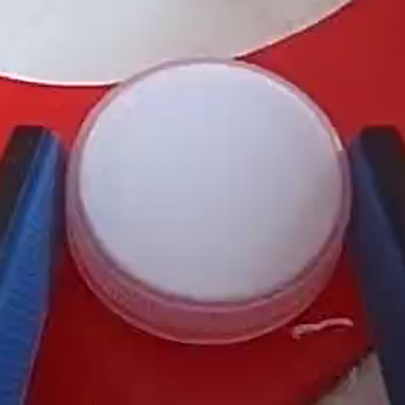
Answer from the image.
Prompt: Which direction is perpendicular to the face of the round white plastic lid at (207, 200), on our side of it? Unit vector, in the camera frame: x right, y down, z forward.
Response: x=0.02, y=-0.31, z=-0.95

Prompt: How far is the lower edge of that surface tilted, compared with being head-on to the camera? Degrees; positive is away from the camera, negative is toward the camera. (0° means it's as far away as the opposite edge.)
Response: -18

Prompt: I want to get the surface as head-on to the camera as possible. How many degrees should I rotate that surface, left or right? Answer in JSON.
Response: {"turn": "left", "degrees": 1}

